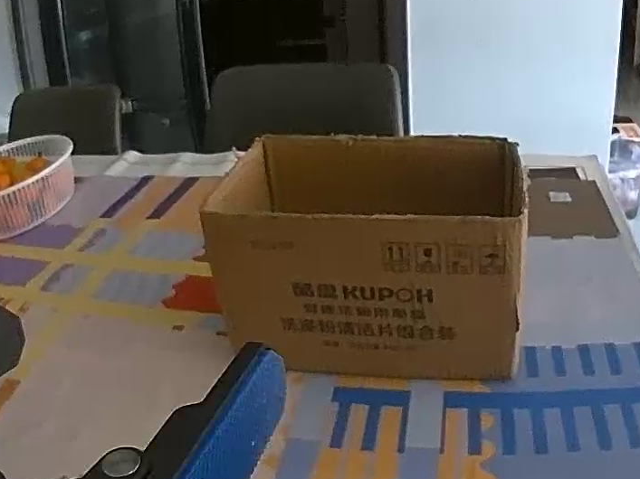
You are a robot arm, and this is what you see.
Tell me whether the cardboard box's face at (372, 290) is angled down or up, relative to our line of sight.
Down
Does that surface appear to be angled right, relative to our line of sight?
No
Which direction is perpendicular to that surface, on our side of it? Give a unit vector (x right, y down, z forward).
x=-0.25, y=0.53, z=-0.81
